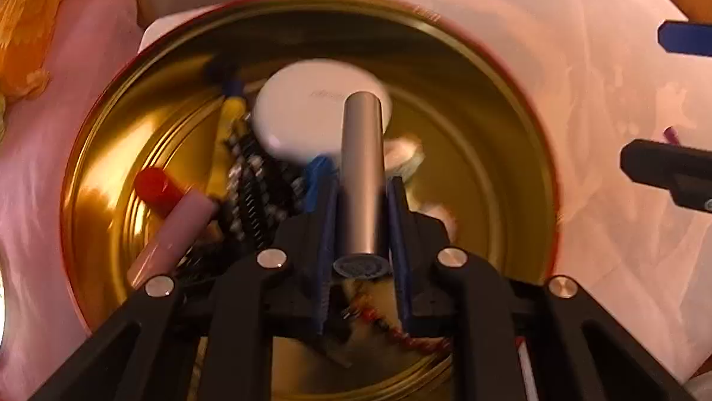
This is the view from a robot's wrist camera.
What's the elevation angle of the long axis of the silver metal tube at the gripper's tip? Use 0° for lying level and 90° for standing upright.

14°.

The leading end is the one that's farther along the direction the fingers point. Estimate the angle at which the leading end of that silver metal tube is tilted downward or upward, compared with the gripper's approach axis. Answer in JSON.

{"direction": "up", "degrees": 21}

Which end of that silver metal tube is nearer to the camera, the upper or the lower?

The lower end.

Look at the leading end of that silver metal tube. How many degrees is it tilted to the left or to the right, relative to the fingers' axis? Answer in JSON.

{"direction": "none", "degrees": 0}

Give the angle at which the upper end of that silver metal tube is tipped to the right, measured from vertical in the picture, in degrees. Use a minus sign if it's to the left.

0

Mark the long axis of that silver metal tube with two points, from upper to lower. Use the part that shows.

(361,91) and (361,278)

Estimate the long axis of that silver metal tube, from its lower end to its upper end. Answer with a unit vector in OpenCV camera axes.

[0.01, -0.79, 0.61]

